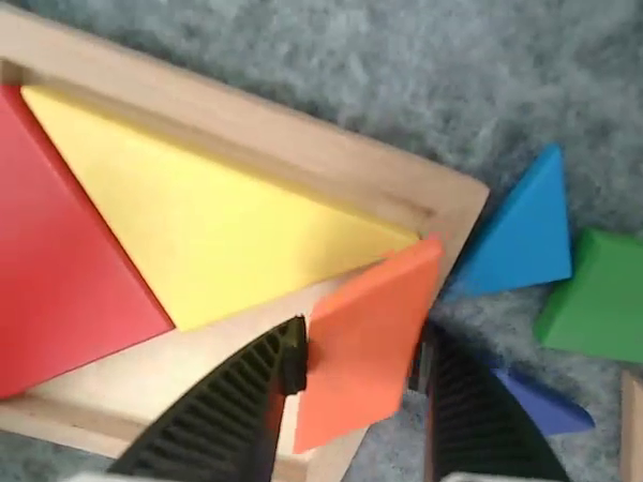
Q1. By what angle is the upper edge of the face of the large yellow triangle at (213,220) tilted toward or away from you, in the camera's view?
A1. Toward by 23°.

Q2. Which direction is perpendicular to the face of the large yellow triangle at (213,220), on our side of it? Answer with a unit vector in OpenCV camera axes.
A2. x=-0.07, y=0.41, z=-0.91

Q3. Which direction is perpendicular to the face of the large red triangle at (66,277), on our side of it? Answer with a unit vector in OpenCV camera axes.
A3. x=-0.09, y=0.41, z=-0.91

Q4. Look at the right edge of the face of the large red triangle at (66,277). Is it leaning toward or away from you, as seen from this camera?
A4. Toward.

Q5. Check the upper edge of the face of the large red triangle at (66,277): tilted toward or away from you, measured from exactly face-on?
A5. Toward.

